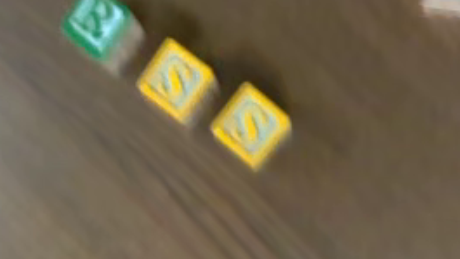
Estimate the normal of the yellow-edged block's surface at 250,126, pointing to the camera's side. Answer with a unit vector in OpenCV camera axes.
x=-0.08, y=-0.12, z=-0.99

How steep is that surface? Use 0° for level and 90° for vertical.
1°

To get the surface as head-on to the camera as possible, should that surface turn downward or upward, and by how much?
turn it 7° down

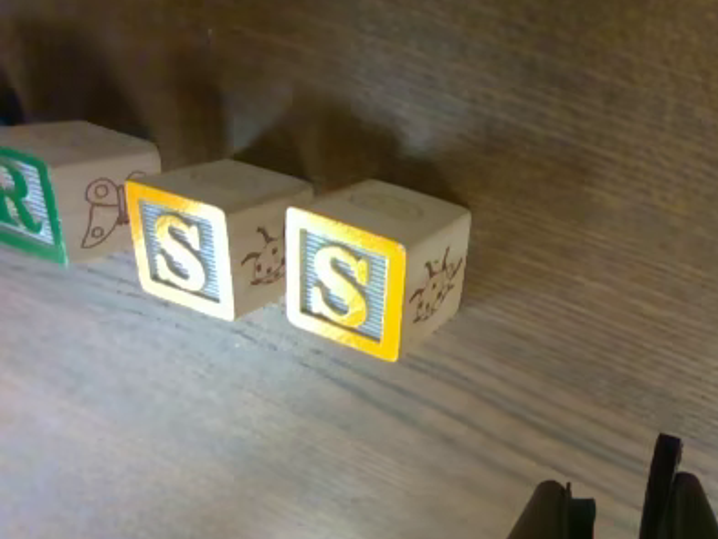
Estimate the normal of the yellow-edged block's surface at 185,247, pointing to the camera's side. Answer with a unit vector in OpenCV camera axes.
x=-0.57, y=0.34, z=-0.74

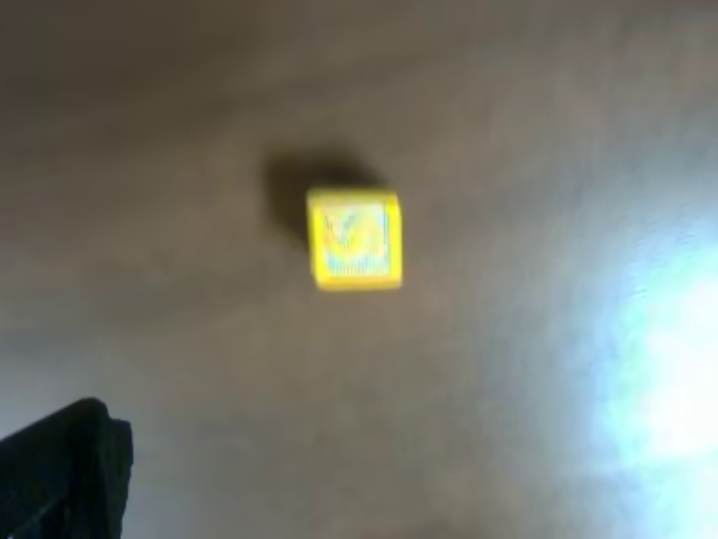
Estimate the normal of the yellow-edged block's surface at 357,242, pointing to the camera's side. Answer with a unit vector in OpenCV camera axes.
x=-0.01, y=0.30, z=-0.95

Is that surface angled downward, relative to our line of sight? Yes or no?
yes

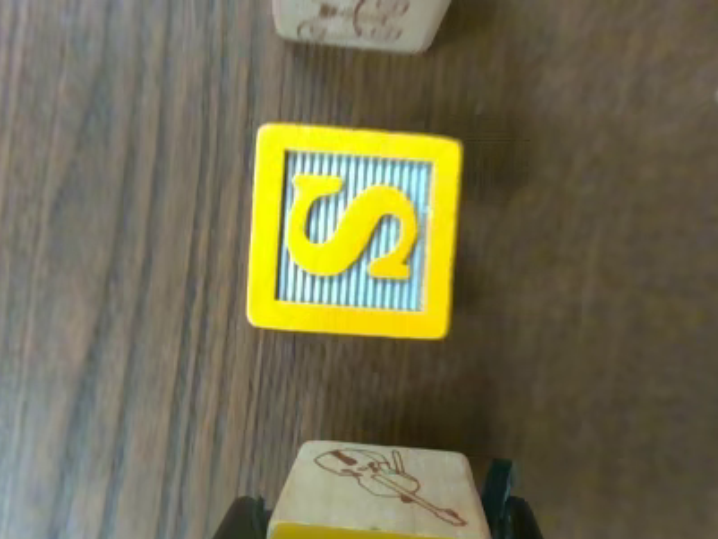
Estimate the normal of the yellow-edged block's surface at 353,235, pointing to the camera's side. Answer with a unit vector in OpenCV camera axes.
x=0.07, y=-0.03, z=-1.00

